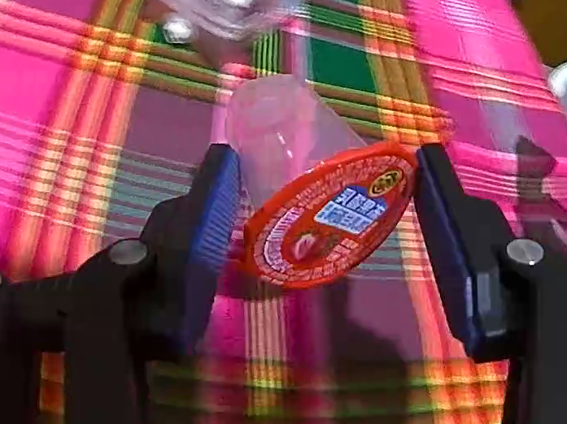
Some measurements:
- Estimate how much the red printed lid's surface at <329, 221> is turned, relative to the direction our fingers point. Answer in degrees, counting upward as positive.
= -14
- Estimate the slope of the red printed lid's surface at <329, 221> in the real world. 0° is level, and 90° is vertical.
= 74 degrees.
